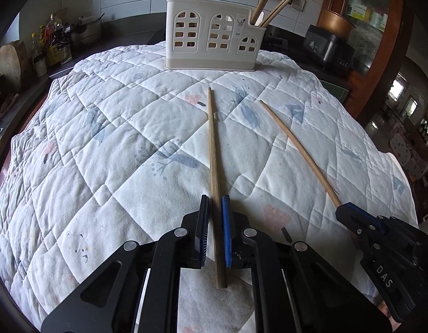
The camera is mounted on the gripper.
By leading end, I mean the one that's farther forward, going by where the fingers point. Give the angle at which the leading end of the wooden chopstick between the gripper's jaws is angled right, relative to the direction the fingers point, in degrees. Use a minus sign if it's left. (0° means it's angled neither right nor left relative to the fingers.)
-4

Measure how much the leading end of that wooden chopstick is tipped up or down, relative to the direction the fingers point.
37 degrees up.

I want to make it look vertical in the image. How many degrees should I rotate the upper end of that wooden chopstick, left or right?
Turn it 4 degrees right.

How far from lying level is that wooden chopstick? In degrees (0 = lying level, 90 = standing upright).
1 degree.

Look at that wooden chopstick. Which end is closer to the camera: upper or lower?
The lower end.

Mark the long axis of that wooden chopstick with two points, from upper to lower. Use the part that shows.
column 209, row 87 and column 221, row 288

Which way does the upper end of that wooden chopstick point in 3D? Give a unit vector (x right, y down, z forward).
[-0.05, -0.81, 0.58]

